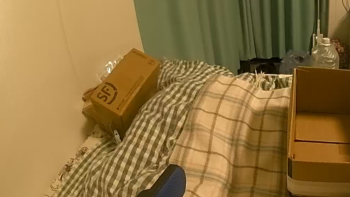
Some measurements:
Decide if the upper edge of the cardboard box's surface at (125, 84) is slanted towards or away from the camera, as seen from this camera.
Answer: Away.
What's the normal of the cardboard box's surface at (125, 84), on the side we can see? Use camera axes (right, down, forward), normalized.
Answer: (0.17, -0.55, -0.82)
